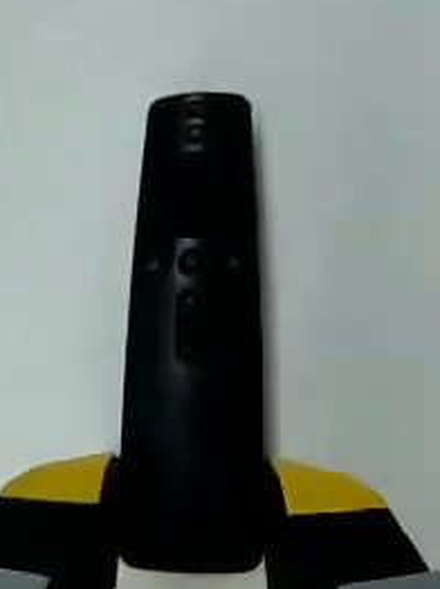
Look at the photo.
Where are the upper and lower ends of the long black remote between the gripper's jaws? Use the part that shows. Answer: (205,94) and (185,572)
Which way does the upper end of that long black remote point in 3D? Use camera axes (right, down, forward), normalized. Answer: (0.02, -0.95, 0.30)
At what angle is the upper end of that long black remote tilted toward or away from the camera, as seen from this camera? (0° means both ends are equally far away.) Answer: 17 deg away from the camera
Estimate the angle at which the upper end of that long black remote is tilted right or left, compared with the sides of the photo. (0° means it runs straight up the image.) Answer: 2 deg right
